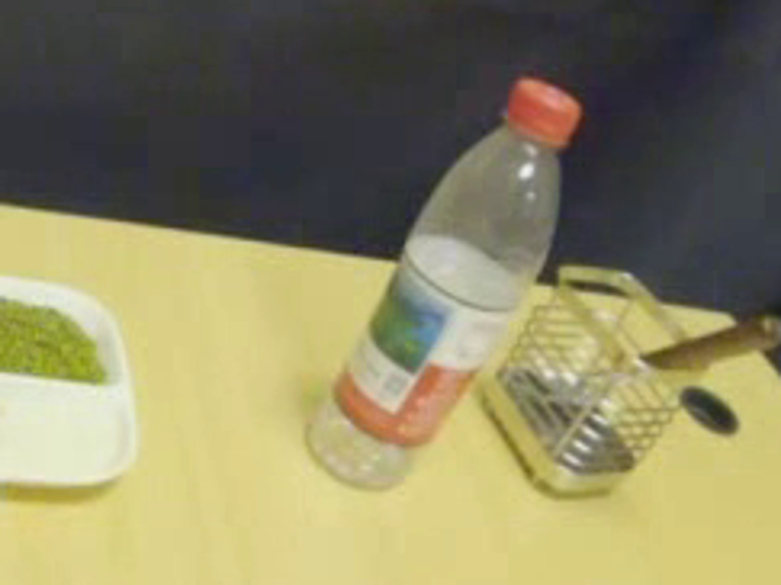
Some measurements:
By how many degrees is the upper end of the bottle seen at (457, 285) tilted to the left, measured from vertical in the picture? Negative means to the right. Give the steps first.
Ends: upper (550, 83); lower (341, 478)
Result: -28

